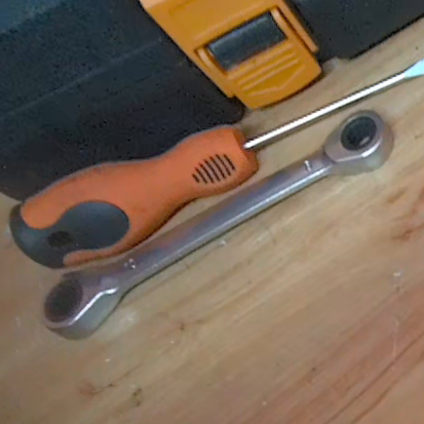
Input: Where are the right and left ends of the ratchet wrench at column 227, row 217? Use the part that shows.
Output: column 389, row 127 and column 42, row 319
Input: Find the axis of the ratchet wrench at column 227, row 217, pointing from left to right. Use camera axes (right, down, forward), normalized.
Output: x=0.80, y=-0.50, z=-0.35
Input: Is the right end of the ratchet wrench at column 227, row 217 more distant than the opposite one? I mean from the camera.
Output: No.
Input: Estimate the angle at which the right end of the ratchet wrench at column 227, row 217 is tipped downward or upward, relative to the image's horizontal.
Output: 29 deg upward.
